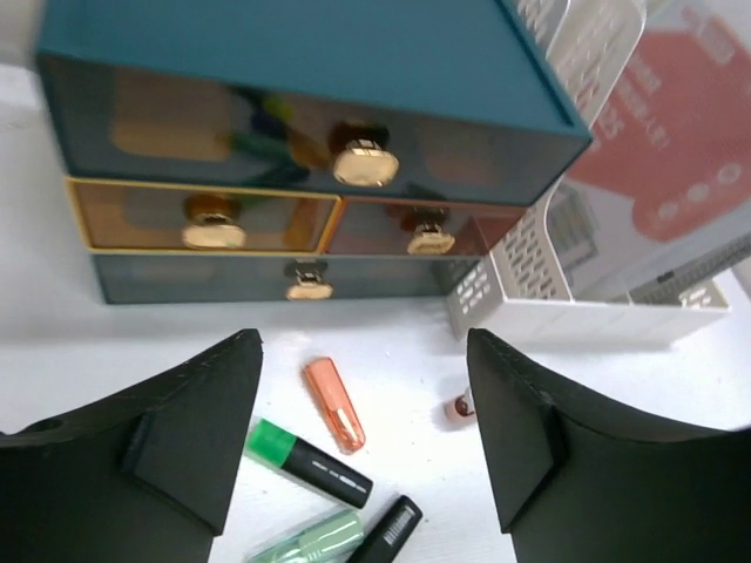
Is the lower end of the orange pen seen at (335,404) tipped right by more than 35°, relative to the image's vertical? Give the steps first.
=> Ends: lower (356,450); upper (314,359)
Result: no
